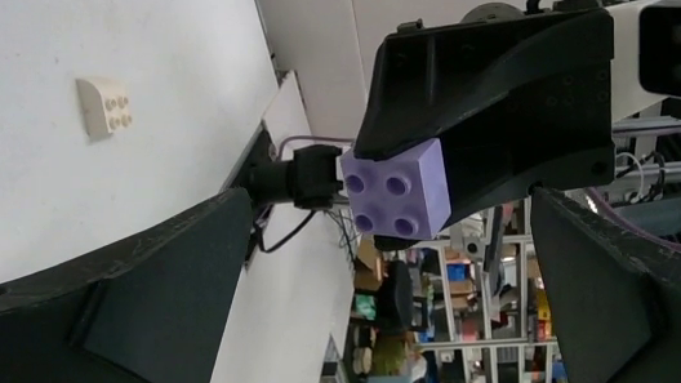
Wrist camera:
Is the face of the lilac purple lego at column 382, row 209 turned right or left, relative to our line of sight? Left.
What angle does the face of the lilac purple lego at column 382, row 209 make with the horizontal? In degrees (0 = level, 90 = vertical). 80°.
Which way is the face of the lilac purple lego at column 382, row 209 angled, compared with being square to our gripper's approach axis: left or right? Left.
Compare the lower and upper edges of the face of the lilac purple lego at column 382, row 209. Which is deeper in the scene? Lower.
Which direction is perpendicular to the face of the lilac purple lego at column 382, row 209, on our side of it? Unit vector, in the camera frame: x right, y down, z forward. [-0.36, 0.44, -0.82]
